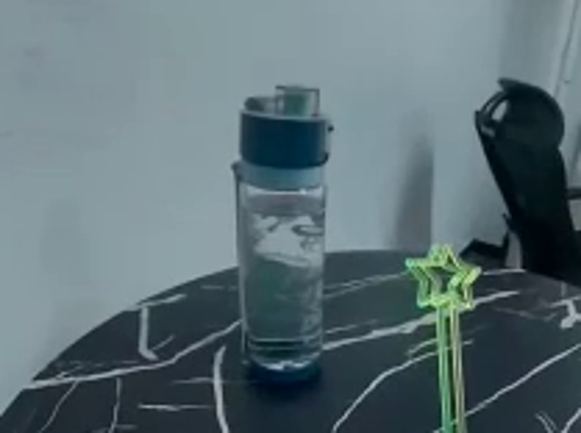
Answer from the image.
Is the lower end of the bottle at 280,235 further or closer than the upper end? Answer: further
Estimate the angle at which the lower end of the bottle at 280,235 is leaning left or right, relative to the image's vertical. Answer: 1 deg right
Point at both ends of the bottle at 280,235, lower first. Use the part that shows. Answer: 286,382 and 283,87
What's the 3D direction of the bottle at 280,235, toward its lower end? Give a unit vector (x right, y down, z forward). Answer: [-0.01, 0.94, 0.35]
